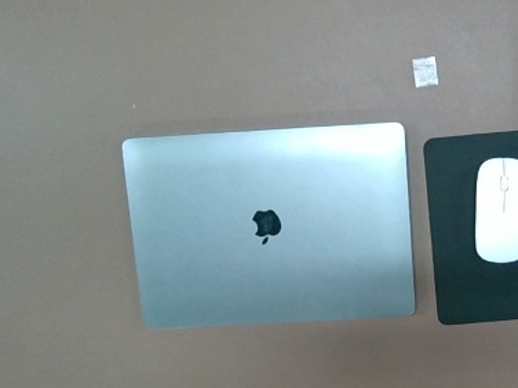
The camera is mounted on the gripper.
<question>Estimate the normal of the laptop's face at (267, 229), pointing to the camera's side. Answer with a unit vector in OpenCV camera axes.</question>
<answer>x=-0.29, y=0.09, z=-0.95</answer>
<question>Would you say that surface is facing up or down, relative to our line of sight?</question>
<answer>down</answer>
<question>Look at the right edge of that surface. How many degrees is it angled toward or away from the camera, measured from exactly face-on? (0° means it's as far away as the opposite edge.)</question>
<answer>toward by 16 deg</answer>
